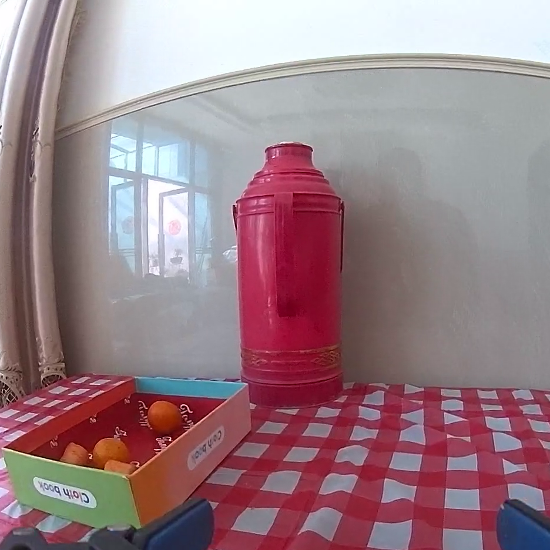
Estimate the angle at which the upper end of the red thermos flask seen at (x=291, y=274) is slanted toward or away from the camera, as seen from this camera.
toward by 3°

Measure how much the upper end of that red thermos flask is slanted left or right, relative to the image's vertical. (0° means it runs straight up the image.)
left by 1°

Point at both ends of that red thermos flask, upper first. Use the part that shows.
(x=289, y=142) and (x=296, y=406)

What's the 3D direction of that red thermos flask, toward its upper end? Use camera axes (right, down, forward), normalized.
x=-0.04, y=-1.00, z=-0.04

